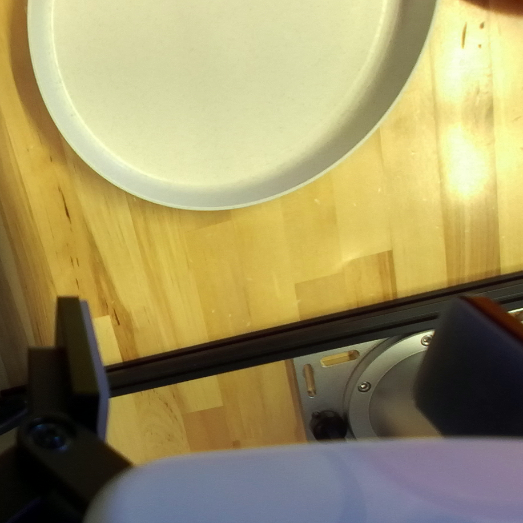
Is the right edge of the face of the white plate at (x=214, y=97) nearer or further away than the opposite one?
further away
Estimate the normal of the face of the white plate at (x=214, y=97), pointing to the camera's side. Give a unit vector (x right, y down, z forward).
x=0.30, y=0.26, z=-0.92
